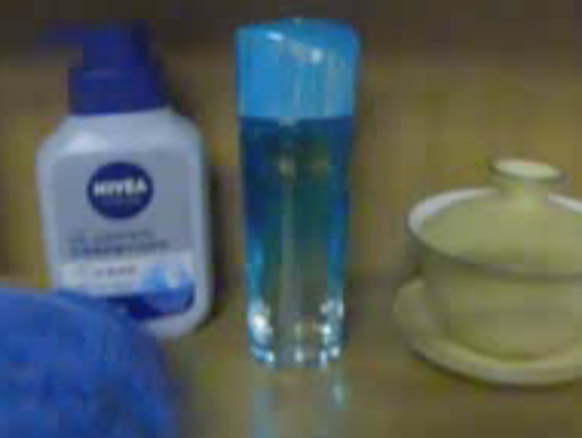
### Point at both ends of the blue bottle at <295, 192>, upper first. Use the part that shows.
<296, 19> and <298, 366>

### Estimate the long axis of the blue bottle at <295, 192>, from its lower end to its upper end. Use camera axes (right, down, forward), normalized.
x=-0.02, y=-0.89, z=-0.45

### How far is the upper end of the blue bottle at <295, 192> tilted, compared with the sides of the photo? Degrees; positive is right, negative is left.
0

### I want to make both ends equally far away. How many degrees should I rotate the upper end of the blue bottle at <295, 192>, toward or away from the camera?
turn it away from the camera by 26°

